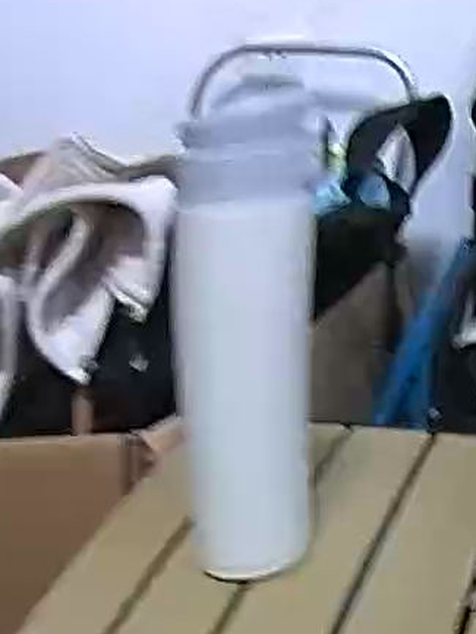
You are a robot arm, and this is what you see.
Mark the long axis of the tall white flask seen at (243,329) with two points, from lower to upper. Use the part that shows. (263,577) and (253,83)
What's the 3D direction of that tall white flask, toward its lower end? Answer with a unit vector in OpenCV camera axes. [0.09, 0.95, 0.31]
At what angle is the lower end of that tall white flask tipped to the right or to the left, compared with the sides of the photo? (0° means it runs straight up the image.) Right by 1°.
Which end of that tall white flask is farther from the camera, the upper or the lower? Lower.
